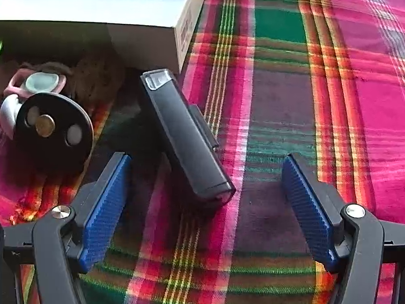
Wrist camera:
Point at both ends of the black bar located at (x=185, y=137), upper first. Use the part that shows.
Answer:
(x=152, y=68) and (x=220, y=205)
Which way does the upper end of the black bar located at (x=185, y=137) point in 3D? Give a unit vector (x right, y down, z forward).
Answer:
(-0.43, -0.82, 0.38)
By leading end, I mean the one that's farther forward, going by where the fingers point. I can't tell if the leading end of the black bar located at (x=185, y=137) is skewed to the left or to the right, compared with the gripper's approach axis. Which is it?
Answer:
to the left
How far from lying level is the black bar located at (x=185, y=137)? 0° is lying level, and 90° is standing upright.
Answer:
0°
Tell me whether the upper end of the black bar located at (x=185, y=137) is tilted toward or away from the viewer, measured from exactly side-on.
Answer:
away from the viewer
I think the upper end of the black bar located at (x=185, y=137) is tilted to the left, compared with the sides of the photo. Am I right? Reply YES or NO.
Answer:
YES
